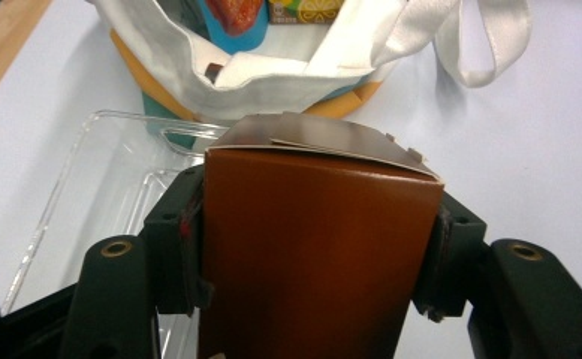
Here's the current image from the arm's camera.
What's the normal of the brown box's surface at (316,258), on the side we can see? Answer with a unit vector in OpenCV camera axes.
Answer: [0.00, 0.27, -0.96]
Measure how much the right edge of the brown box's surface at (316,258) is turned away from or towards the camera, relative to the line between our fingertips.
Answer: Towards by 4°
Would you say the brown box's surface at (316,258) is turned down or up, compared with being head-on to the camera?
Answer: Down
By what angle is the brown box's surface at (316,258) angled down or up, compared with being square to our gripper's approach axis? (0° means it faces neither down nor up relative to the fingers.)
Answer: Up by 2°
